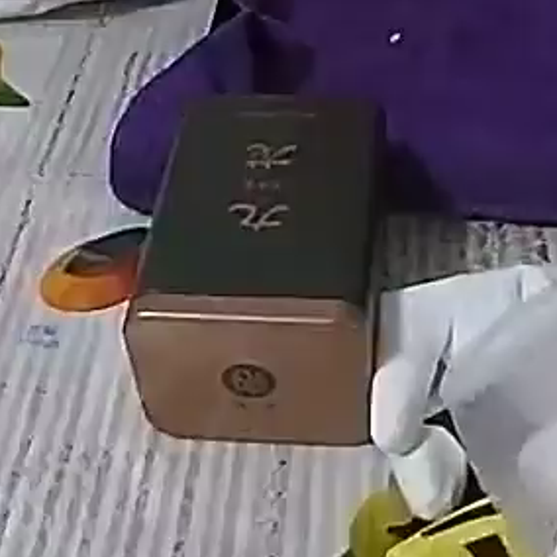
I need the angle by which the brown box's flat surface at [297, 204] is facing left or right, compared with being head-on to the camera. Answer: left by 6 degrees
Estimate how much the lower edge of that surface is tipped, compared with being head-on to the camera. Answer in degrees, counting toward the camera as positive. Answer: 48
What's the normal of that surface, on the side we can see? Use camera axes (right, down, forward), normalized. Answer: x=-0.09, y=-0.71, z=-0.70
